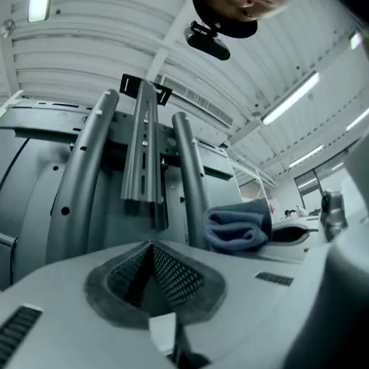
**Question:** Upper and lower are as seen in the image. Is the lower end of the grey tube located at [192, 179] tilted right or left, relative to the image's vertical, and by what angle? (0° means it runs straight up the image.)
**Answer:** 8° right

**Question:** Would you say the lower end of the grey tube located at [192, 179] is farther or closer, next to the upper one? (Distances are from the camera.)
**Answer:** closer

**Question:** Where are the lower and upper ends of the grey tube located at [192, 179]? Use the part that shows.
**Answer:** [198, 247] and [180, 111]

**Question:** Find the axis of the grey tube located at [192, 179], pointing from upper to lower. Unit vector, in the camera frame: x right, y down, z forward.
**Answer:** x=0.08, y=0.91, z=-0.40

